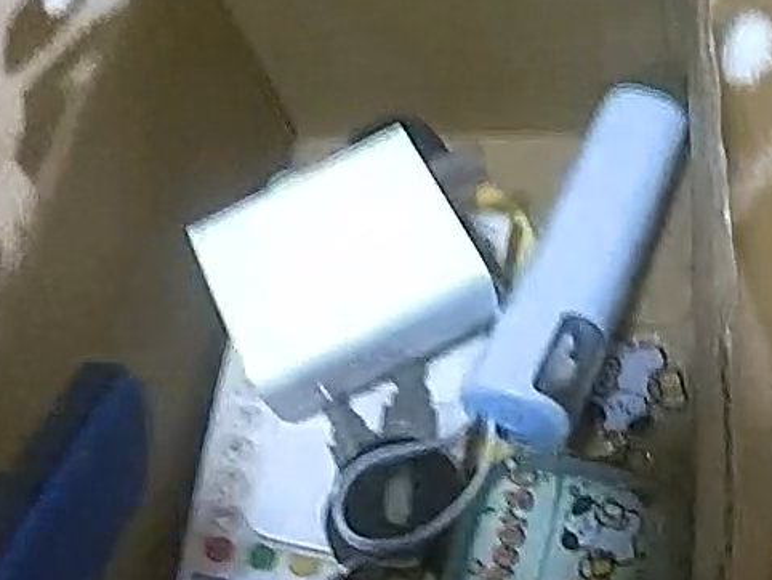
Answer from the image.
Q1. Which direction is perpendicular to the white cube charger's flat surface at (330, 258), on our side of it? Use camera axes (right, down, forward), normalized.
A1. (-0.19, -0.40, -0.90)

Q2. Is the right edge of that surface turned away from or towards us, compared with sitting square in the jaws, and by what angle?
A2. Towards by 5°

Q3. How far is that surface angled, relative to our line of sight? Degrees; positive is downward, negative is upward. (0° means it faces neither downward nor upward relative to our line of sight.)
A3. -26

